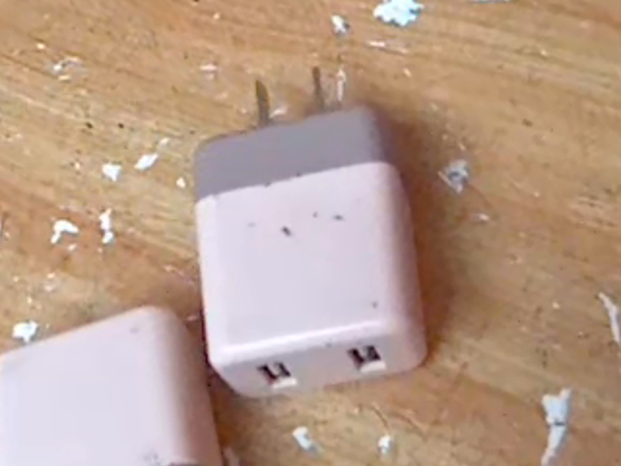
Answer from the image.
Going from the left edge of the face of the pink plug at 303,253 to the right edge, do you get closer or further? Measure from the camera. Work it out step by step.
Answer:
Normal (right, down, forward): x=-0.22, y=-0.36, z=-0.91
Result: closer
